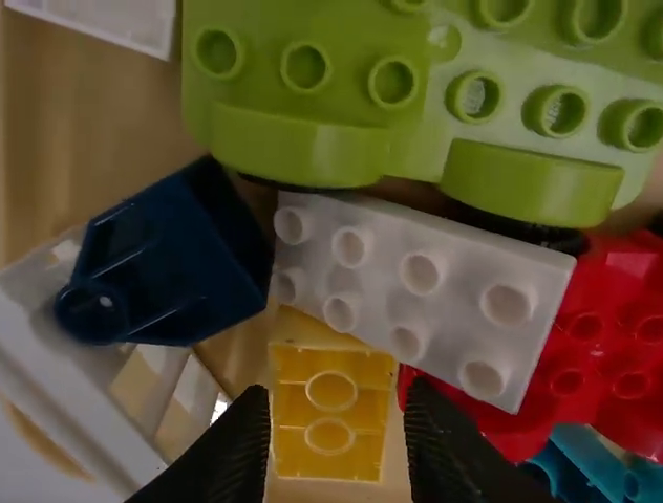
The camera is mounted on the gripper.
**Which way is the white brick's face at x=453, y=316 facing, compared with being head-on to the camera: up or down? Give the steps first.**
Normal (right, down, forward): x=-0.46, y=0.22, z=-0.86
Result: down

